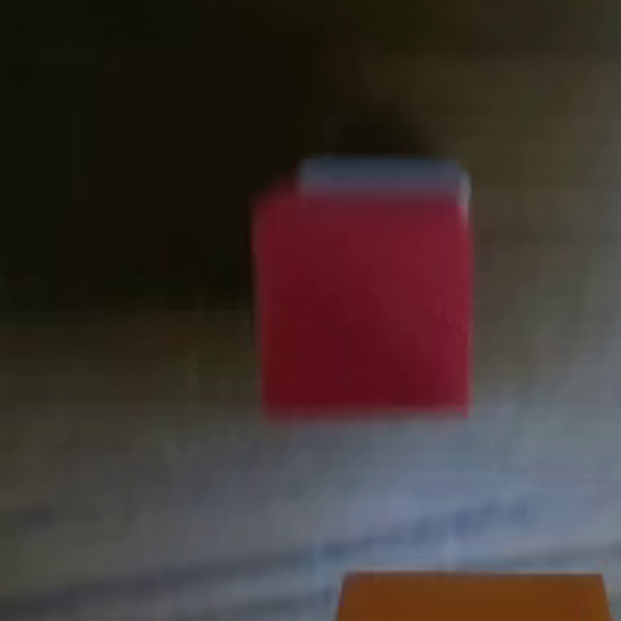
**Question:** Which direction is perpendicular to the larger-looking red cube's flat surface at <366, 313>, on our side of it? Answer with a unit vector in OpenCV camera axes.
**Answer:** x=-0.13, y=0.26, z=-0.96

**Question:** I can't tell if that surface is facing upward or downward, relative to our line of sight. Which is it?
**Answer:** Down.

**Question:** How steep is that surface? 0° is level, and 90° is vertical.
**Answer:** 3°.

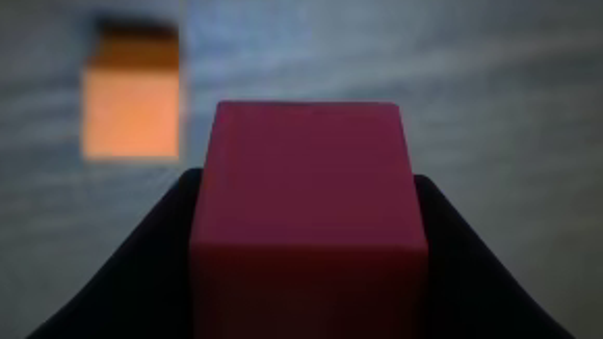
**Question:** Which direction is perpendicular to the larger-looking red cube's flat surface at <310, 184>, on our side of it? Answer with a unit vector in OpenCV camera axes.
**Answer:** x=0.03, y=-0.71, z=-0.70

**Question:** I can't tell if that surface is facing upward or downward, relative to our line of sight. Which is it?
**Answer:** Up.

